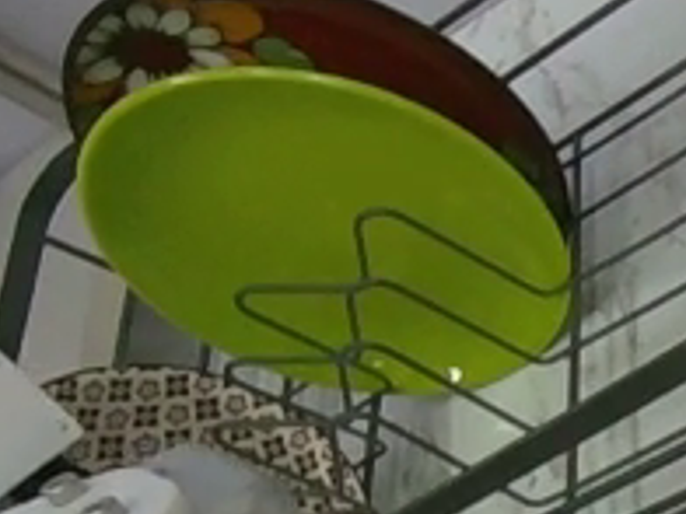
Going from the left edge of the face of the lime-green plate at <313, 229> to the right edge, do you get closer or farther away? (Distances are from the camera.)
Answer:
closer
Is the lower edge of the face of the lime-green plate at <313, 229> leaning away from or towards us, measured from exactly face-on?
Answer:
away
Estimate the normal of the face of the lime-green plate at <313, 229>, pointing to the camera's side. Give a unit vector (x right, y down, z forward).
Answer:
x=-0.23, y=0.67, z=-0.71
